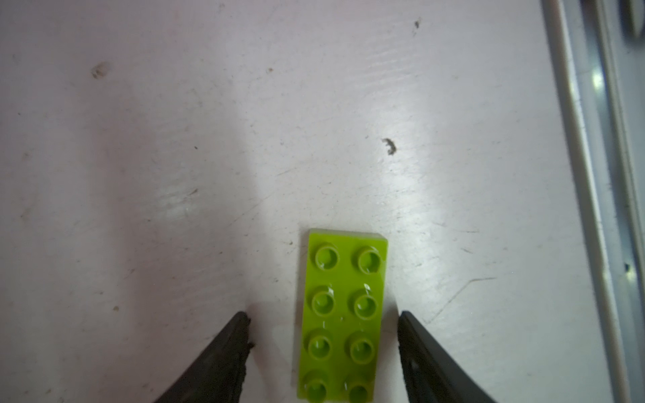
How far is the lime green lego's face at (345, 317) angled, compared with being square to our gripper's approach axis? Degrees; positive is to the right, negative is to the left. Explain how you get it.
Normal (right, down, forward): (0.01, 0.03, -1.00)
Fingers: (-0.01, -0.46, 0.89)
Result: 1
